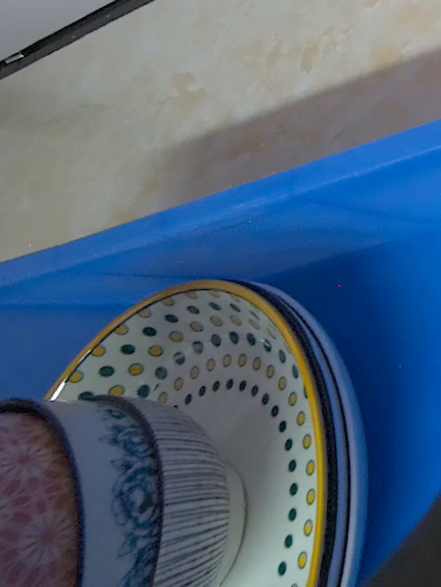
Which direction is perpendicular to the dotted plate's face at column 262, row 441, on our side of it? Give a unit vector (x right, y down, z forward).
(-0.81, -0.11, -0.57)
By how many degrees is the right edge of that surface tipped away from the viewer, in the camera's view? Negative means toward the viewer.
-51
